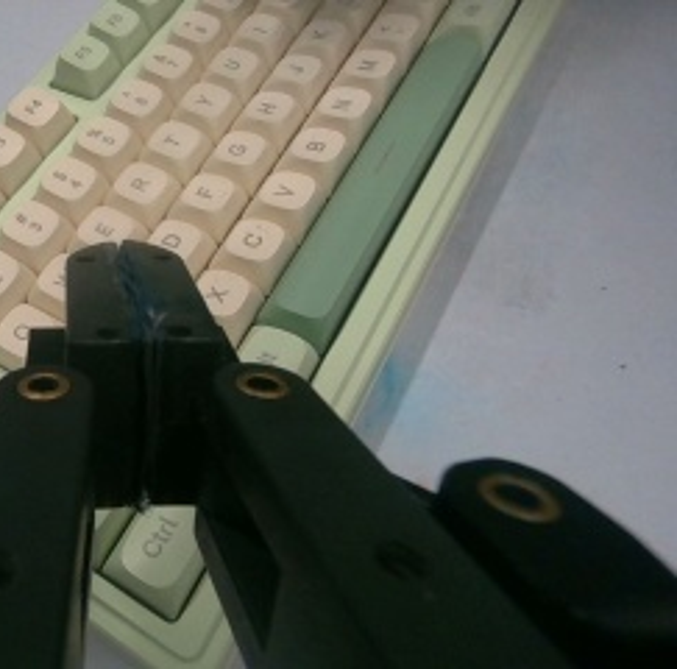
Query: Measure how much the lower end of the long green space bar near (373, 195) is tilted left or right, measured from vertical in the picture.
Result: Left by 30 deg
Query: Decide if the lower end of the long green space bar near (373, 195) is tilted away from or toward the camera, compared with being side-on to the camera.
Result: Toward
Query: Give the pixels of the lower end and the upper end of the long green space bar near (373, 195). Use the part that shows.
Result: (288, 339) and (476, 18)
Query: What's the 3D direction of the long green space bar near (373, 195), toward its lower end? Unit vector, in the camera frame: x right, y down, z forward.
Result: [-0.39, 0.76, -0.51]
